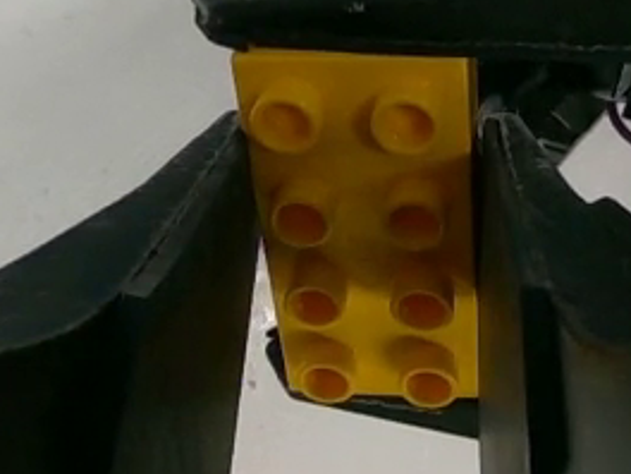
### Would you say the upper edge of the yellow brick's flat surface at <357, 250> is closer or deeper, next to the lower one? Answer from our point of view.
Closer.

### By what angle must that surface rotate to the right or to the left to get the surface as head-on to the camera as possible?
Turn it 9 degrees to the right.

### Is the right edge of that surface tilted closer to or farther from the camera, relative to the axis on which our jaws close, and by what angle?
6 degrees closer to the camera.

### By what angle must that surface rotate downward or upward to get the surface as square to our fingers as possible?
Turn it 27 degrees downward.

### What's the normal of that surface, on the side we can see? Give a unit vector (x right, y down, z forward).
[-0.17, 0.59, -0.79]

